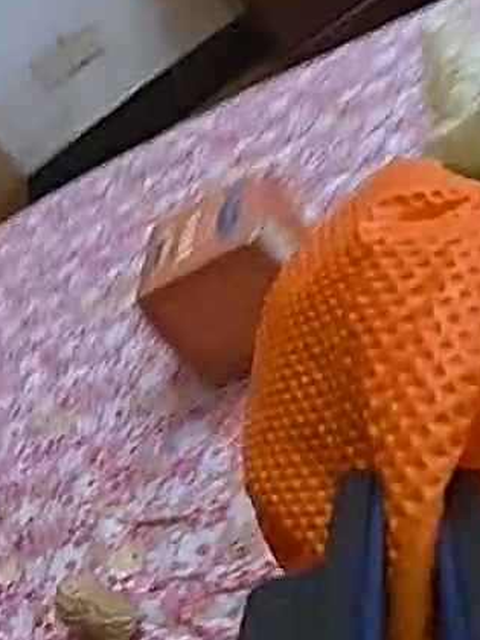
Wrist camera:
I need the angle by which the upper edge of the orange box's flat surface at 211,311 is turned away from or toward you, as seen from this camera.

toward by 37°

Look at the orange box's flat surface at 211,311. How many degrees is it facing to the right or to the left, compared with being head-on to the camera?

left by 7°

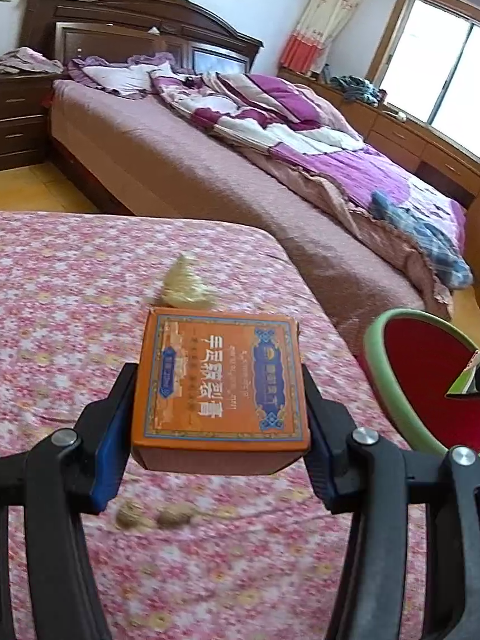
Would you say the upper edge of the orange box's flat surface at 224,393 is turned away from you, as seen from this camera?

yep

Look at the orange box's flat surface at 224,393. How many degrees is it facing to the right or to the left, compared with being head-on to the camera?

right by 6°

